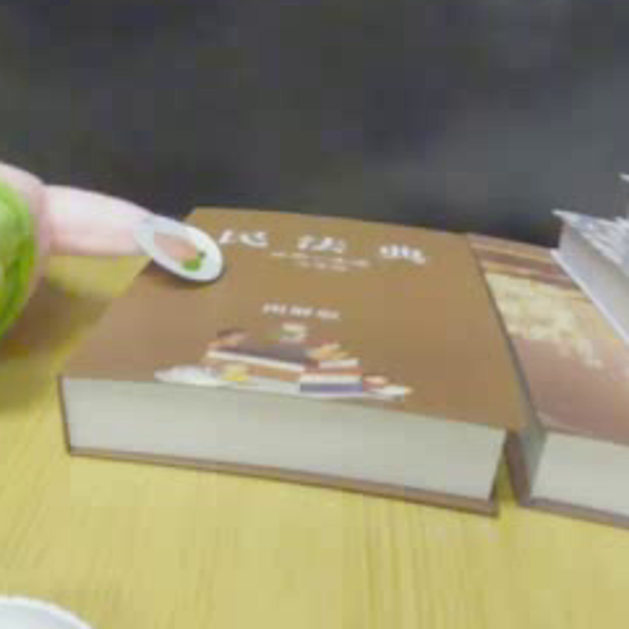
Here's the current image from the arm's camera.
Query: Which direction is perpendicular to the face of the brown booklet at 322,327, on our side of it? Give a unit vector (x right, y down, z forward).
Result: (0.06, -0.92, -0.38)
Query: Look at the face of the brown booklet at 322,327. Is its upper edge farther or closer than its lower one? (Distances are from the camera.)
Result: farther
